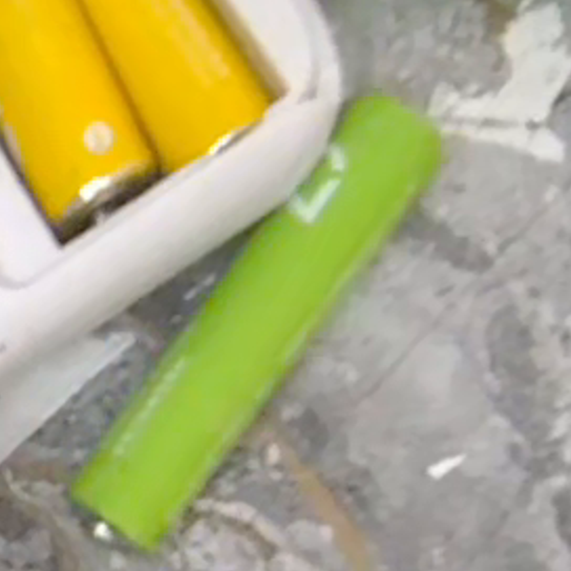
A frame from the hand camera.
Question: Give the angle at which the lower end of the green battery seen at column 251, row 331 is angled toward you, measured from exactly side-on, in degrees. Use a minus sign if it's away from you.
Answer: 16

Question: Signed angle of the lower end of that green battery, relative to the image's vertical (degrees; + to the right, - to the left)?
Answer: -37

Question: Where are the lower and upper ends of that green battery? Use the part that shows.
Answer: column 105, row 525 and column 416, row 111

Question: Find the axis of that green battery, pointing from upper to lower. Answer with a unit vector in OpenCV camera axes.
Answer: x=-0.58, y=0.76, z=-0.30

